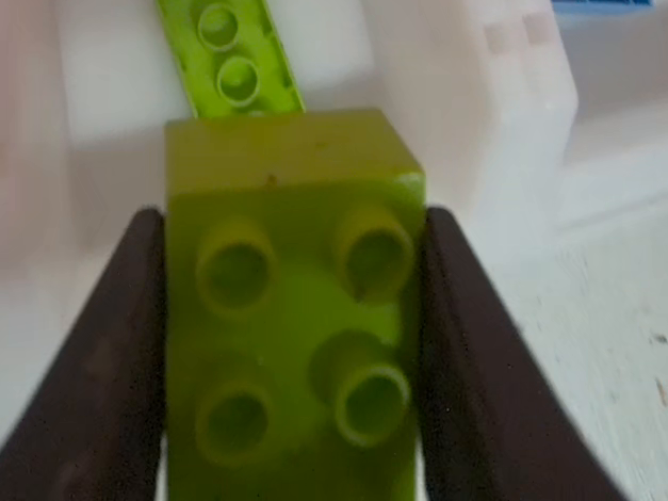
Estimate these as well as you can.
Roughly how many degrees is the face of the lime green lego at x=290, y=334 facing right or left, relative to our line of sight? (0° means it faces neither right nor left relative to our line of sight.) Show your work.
Normal (right, down, forward): [0.17, 0.47, -0.87]
Result: Right by 8 deg
